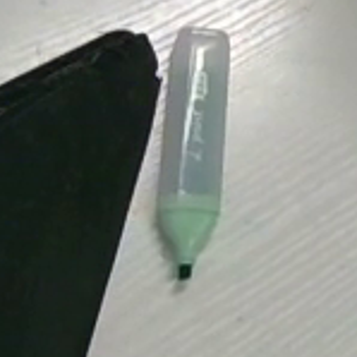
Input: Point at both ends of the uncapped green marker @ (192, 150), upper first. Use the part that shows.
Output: (202, 27) and (182, 279)
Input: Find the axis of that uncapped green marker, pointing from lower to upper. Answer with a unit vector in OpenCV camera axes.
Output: x=0.05, y=-0.94, z=0.33
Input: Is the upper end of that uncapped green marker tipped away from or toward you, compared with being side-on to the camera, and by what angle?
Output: 21 deg away
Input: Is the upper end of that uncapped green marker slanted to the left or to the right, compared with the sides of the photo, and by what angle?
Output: 5 deg right
